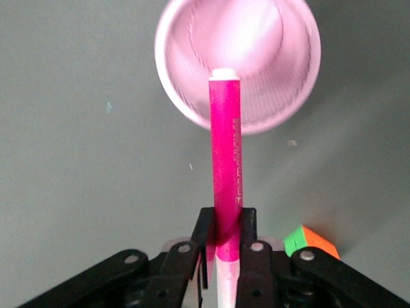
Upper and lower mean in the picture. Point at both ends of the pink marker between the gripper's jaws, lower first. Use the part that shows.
(x=229, y=307) and (x=225, y=68)
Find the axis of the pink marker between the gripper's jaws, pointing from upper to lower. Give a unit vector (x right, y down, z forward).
x=0.03, y=0.96, z=0.29
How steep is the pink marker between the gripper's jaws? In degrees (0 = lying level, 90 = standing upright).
15 degrees
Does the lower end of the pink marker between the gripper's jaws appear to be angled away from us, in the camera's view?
yes
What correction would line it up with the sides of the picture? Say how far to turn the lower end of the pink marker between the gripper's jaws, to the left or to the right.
turn it to the left by 1 degree
